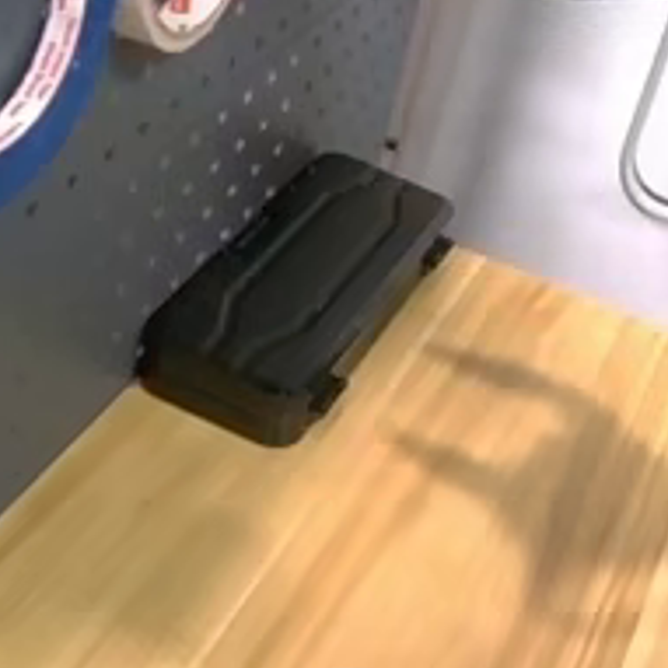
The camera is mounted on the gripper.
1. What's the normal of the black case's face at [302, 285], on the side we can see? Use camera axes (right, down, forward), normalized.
(0.19, -0.78, -0.60)
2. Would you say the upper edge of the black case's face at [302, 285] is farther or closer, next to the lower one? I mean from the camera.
farther
